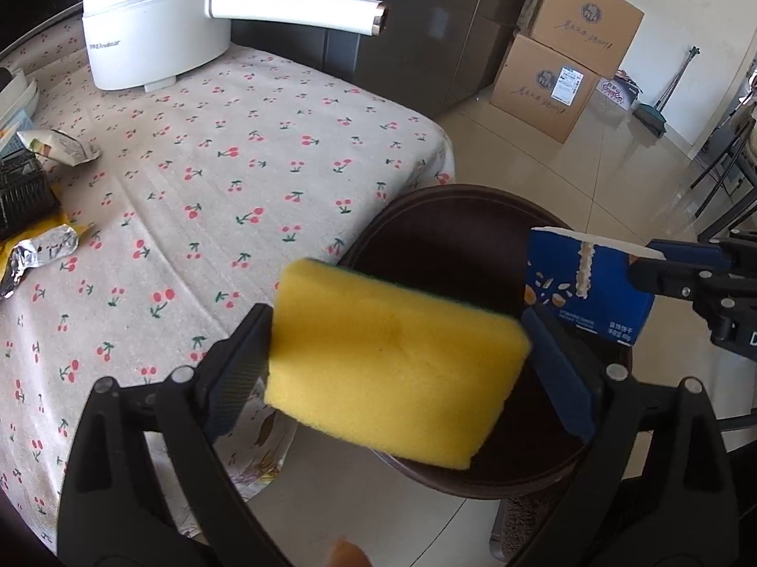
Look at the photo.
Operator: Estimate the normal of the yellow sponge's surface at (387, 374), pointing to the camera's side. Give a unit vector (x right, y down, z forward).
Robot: x=-0.17, y=0.14, z=-0.98
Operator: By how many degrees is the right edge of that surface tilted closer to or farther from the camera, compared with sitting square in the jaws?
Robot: 7° closer
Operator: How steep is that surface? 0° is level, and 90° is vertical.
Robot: 43°
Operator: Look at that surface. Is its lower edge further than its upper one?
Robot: yes
